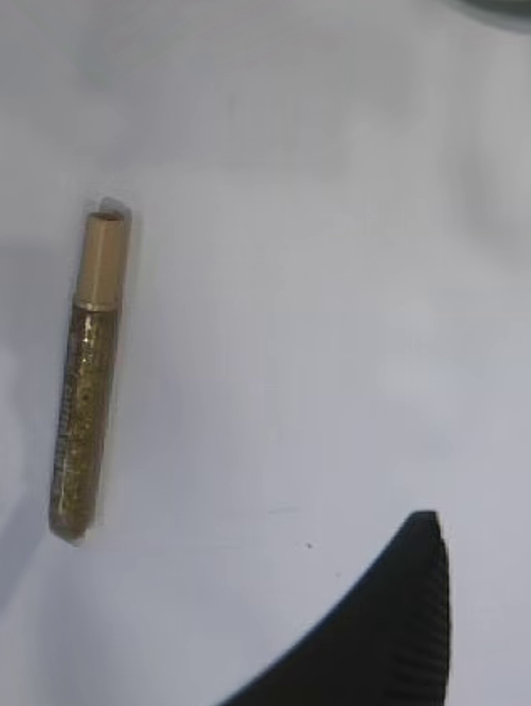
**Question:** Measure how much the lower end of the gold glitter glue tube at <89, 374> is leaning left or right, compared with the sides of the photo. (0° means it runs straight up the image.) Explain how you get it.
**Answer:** Ends: lower <66, 541>; upper <111, 211>
Result: Left by 8°

